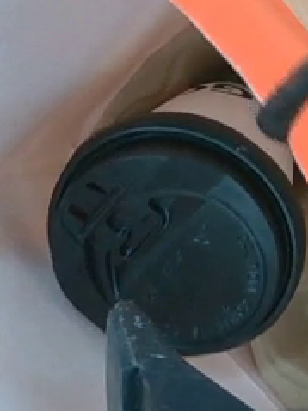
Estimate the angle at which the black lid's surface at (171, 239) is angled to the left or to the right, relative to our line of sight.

left by 12°

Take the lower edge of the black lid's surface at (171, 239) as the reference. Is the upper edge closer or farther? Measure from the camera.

closer

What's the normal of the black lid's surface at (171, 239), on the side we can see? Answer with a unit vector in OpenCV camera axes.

(-0.21, 0.28, -0.94)

